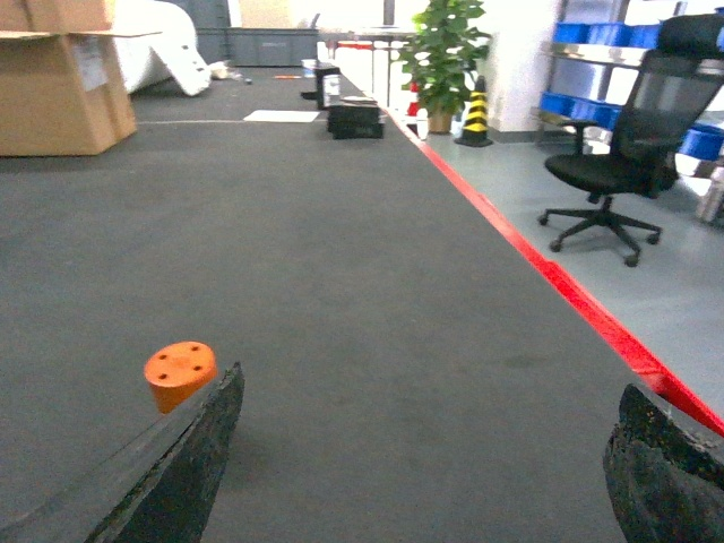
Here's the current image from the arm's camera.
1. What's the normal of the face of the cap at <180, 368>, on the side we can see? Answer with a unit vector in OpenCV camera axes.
x=0.02, y=-0.85, z=-0.52
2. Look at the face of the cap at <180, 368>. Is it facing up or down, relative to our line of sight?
Up
